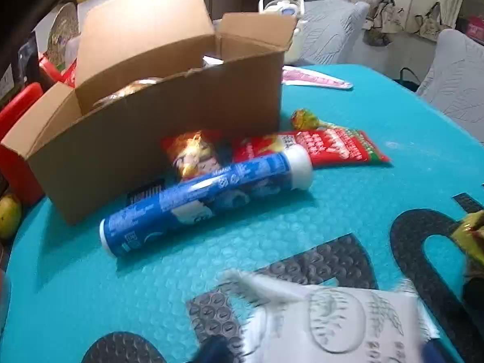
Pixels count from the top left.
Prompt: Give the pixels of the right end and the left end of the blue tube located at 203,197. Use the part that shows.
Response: 311,164 and 102,243

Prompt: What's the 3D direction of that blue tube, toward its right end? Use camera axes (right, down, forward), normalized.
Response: (0.95, -0.29, 0.14)

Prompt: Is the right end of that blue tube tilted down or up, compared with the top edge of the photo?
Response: up

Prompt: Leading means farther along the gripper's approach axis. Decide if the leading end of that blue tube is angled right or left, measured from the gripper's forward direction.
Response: right

